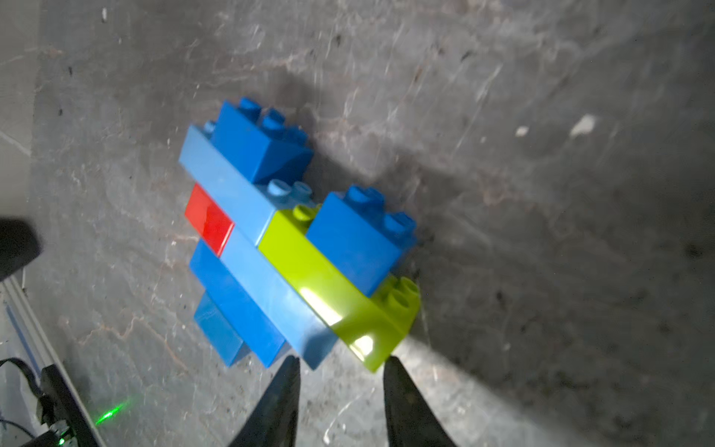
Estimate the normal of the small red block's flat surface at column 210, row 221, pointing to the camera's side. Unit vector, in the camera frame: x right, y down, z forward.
[-0.42, 0.04, -0.91]
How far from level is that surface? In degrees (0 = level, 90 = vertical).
2°
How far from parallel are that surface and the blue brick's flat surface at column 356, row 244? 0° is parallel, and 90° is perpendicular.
6°
